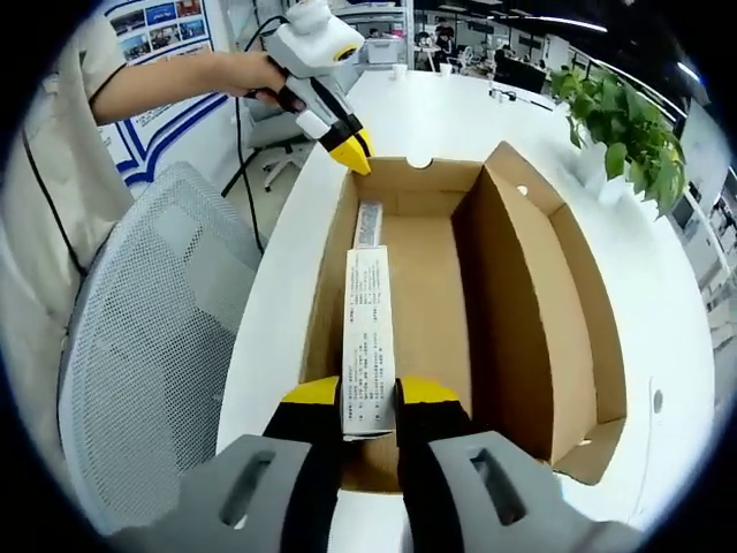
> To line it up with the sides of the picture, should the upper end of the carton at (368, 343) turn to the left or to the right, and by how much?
0°
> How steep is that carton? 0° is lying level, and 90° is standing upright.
1°
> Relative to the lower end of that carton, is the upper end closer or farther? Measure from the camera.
farther
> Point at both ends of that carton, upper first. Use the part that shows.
(368, 245) and (369, 440)
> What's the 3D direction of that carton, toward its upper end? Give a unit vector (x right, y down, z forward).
x=0.00, y=-0.83, z=0.56
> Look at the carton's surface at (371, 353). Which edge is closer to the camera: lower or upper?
lower
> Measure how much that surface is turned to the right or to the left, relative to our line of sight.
2° left
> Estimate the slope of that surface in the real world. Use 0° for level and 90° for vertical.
2°
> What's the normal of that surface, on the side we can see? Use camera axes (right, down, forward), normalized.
x=-0.04, y=-0.56, z=-0.83
